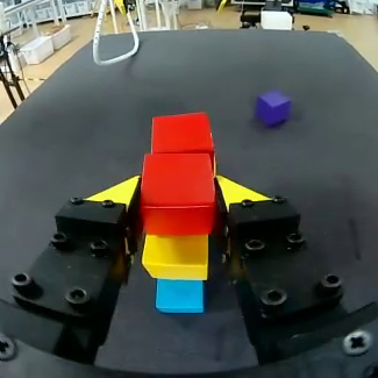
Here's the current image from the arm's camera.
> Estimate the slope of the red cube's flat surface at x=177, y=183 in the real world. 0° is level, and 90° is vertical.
2 degrees.
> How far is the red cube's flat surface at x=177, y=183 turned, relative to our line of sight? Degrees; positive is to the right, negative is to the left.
-5
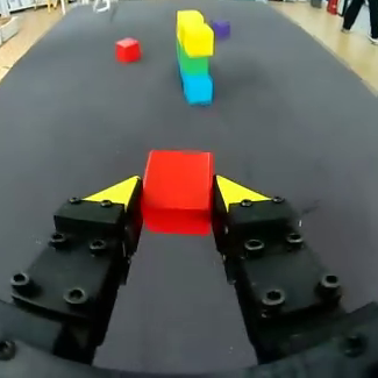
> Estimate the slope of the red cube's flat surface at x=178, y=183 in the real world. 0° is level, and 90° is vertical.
3 degrees.
